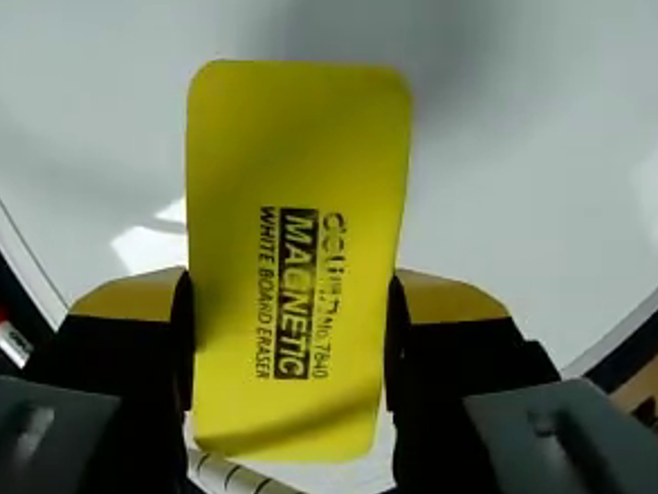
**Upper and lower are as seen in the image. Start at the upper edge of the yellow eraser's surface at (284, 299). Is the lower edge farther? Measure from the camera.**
yes

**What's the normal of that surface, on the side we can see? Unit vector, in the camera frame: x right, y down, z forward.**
x=0.10, y=0.31, z=-0.94

